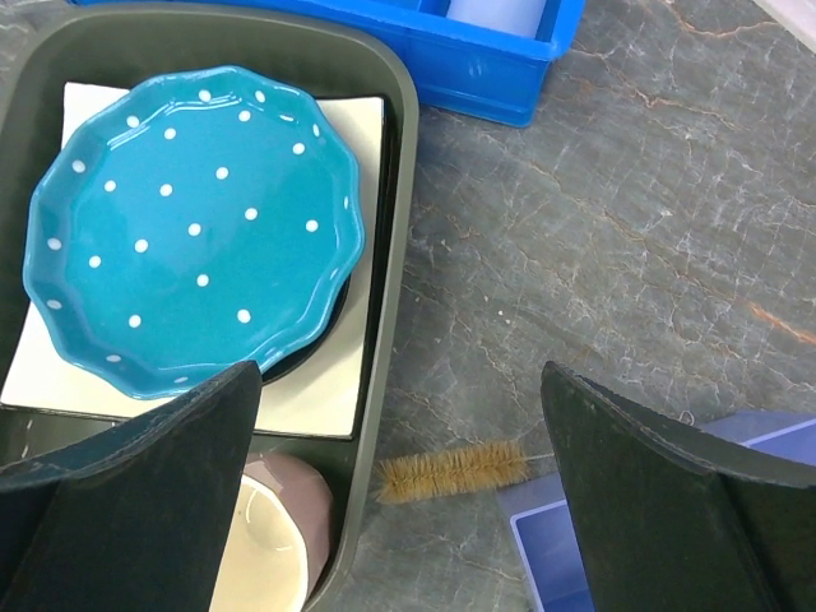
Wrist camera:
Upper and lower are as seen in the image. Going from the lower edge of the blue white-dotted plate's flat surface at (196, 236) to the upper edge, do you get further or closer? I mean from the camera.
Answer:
Further.
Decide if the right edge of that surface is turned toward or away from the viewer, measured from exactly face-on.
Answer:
Toward the viewer.
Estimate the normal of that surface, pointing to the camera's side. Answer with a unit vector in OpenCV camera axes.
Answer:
x=-0.07, y=-0.22, z=-0.97
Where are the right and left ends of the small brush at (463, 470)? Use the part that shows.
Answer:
(552, 454) and (376, 485)
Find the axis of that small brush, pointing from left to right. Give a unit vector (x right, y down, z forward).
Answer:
x=0.99, y=-0.14, z=0.09
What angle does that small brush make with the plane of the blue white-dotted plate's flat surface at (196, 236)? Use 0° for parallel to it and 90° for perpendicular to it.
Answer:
7 degrees.
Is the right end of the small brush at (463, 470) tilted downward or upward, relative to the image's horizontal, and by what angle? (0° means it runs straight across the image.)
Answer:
10 degrees upward.
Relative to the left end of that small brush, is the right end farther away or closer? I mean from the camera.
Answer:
Farther away.
